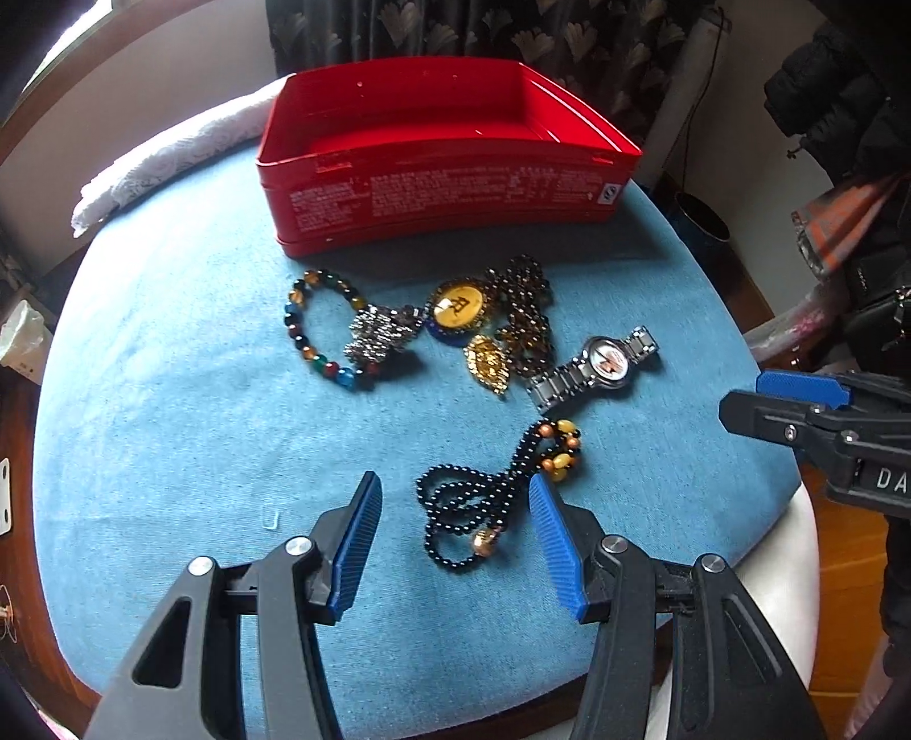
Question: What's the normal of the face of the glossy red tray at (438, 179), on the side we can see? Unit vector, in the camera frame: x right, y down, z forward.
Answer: (0.29, 0.85, -0.43)

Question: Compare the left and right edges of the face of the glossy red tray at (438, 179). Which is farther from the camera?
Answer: the right edge

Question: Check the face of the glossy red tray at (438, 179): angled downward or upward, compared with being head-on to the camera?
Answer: downward

